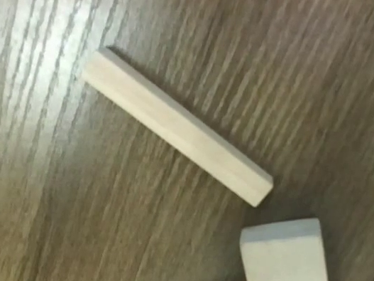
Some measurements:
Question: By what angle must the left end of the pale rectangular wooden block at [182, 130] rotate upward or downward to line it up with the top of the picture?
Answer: turn it 37° down

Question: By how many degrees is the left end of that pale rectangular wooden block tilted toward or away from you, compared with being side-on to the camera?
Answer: 1° away

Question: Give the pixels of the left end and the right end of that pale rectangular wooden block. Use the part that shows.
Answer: [89, 60] and [267, 194]

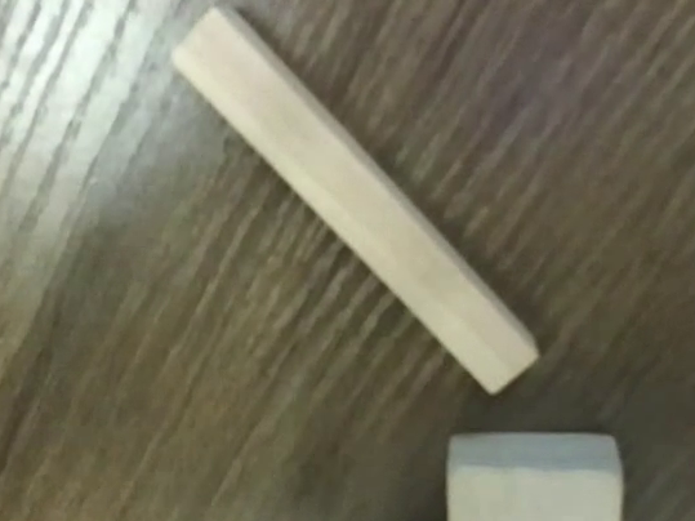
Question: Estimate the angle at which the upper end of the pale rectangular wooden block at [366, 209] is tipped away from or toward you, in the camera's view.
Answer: 2° toward

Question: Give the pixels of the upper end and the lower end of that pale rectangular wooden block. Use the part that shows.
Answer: [196, 24] and [519, 374]

